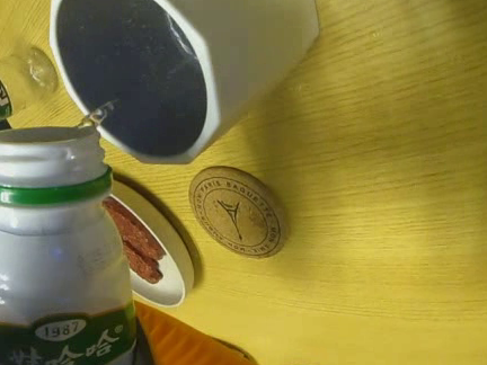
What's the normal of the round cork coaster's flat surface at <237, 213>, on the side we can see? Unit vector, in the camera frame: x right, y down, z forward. (-0.51, 0.52, -0.68)
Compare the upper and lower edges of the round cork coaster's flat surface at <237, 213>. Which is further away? lower
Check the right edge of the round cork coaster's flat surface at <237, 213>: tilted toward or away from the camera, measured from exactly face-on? toward
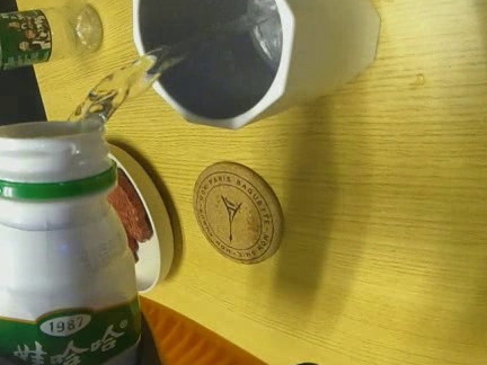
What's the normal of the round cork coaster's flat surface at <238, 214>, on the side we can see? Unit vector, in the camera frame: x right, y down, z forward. (-0.63, 0.33, -0.71)
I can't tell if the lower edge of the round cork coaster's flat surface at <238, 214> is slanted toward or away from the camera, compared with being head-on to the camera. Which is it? away
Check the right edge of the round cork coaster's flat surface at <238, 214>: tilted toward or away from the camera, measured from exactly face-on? toward
